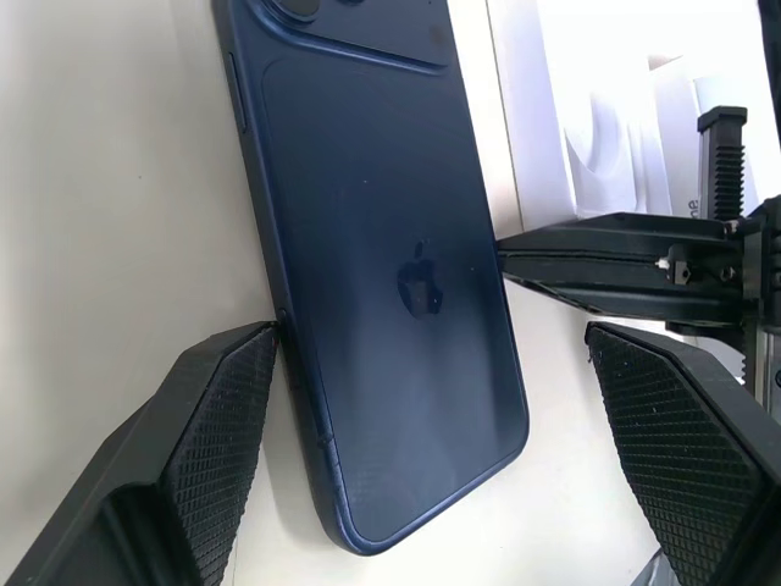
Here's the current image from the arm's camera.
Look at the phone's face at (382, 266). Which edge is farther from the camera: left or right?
Right.
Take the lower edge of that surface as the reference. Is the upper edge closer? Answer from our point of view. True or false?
False.
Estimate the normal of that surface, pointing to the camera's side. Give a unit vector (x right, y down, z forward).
[0.67, -0.12, -0.73]
